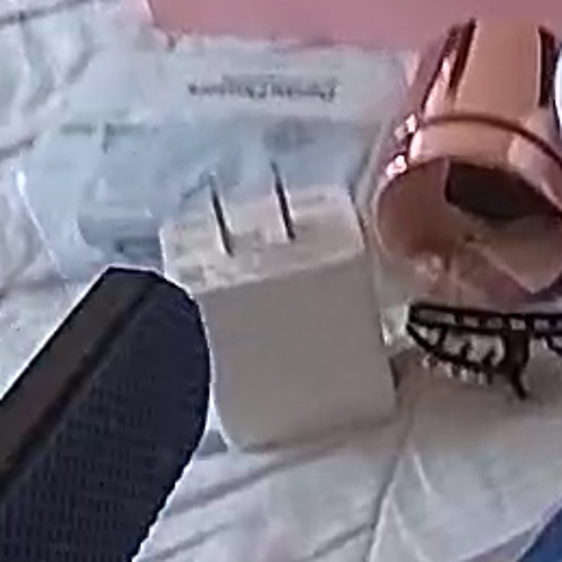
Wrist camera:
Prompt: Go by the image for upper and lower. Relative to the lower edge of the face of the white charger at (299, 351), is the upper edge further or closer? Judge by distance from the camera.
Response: closer

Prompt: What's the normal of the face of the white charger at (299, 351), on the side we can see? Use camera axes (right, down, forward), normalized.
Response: [0.16, 0.65, -0.74]

